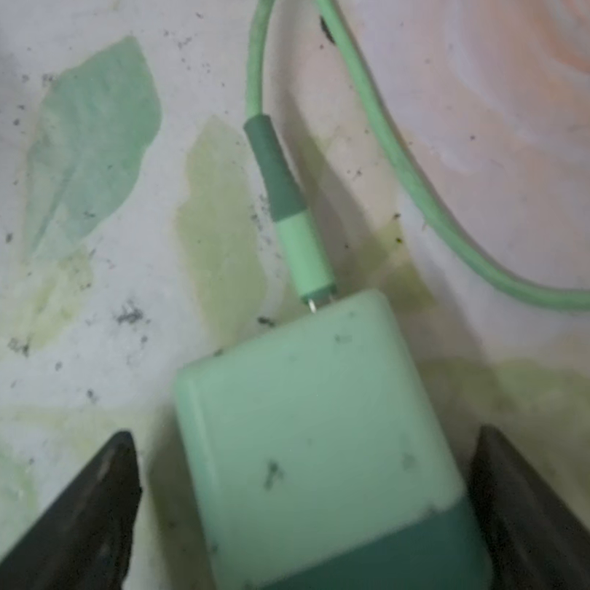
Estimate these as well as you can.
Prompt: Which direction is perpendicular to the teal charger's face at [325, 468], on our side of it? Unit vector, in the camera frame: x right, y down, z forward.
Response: (-0.06, -0.02, -1.00)

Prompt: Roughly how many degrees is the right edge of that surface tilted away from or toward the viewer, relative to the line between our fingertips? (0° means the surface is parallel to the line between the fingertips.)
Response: toward the viewer by 3 degrees

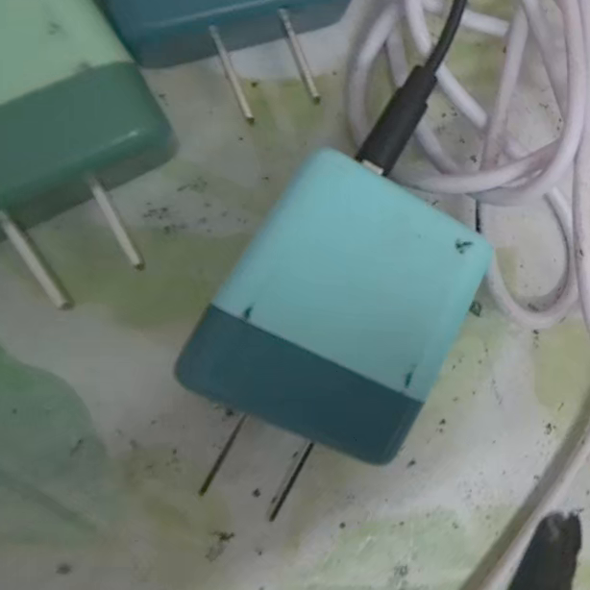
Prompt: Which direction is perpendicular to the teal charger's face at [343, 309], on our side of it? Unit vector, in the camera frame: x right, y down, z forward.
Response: (0.02, 0.03, -1.00)

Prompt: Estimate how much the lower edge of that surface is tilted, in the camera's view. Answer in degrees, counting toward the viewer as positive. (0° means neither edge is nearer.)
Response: -3

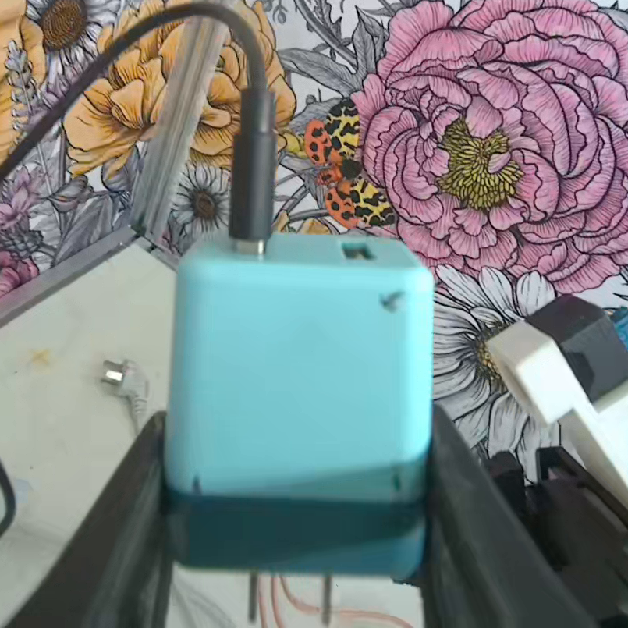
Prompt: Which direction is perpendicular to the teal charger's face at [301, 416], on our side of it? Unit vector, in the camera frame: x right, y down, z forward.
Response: (0.02, 0.27, -0.96)

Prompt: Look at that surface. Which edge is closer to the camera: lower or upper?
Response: the upper edge

